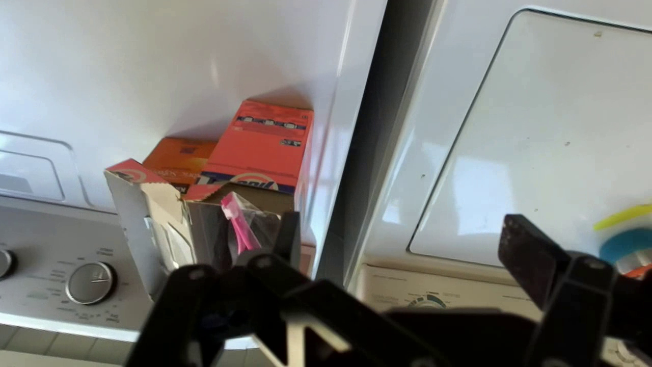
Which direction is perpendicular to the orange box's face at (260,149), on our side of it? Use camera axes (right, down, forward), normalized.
[0.12, -0.77, -0.63]
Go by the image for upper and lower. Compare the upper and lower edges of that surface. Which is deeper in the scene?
The upper edge.
